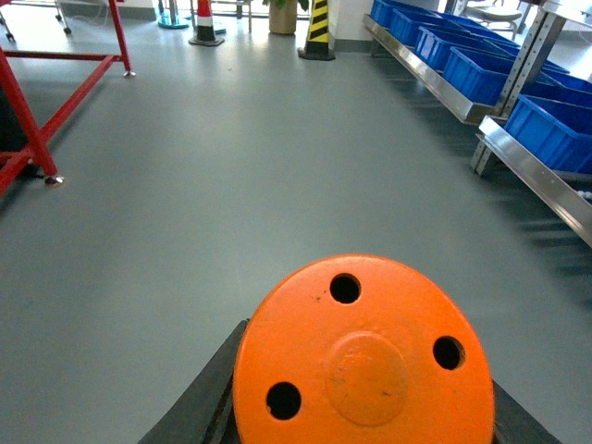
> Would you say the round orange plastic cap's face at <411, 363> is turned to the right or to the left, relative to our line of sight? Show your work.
Normal (right, down, forward): [0.08, -0.26, -0.96]
Result: right
